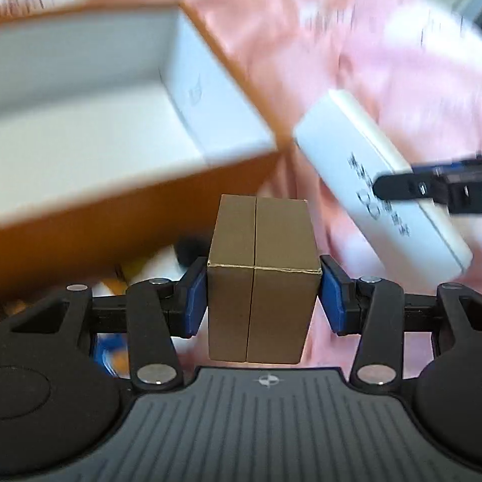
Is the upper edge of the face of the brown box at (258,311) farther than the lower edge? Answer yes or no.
No

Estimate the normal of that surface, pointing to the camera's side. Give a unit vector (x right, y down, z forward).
[-0.07, 0.57, -0.82]

